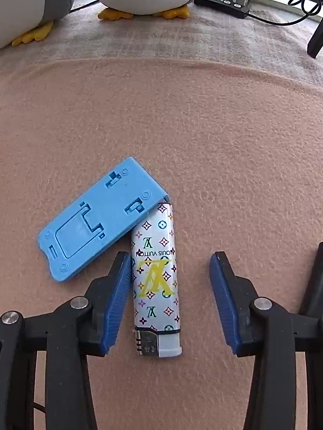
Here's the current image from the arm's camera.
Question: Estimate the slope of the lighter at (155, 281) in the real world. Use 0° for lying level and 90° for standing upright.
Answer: 0 degrees

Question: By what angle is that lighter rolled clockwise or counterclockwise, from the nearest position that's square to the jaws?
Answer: 2 degrees counterclockwise

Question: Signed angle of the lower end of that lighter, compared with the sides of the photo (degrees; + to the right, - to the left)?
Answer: 2

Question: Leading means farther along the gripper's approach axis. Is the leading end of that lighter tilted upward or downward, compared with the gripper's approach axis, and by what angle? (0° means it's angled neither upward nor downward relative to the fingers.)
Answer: 55 degrees upward

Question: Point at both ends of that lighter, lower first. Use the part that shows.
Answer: (158, 358) and (154, 203)

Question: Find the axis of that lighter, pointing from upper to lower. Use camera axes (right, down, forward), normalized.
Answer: (0.02, 0.96, -0.27)

